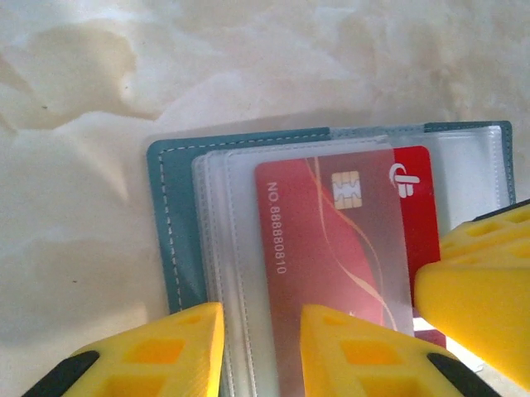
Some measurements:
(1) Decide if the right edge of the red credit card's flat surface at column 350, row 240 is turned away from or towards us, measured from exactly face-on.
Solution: away
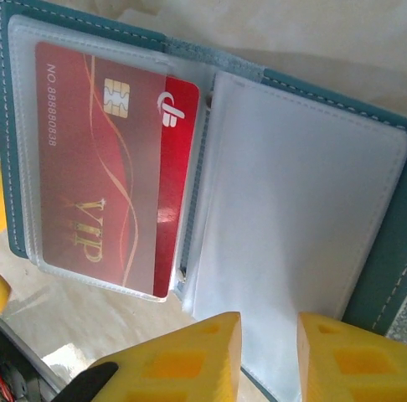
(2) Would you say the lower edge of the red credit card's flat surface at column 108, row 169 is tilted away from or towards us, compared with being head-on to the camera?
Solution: away
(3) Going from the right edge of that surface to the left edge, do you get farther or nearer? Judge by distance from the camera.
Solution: farther
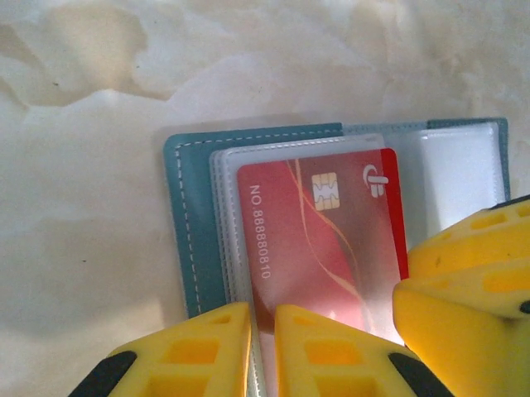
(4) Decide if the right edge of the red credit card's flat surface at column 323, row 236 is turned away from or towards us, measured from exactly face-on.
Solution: away
